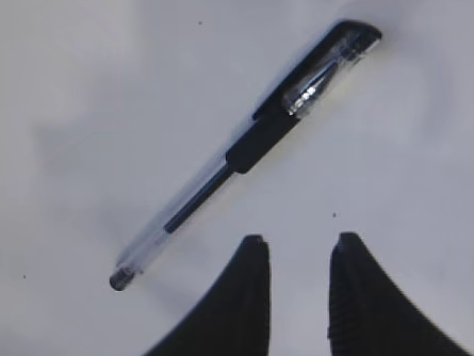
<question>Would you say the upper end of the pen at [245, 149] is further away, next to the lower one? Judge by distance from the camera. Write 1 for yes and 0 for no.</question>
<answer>0</answer>
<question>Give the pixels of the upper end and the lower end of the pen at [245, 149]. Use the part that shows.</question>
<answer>[369, 21] and [112, 286]</answer>
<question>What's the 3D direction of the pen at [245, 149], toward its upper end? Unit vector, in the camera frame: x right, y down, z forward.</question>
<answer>(0.56, -0.56, -0.61)</answer>
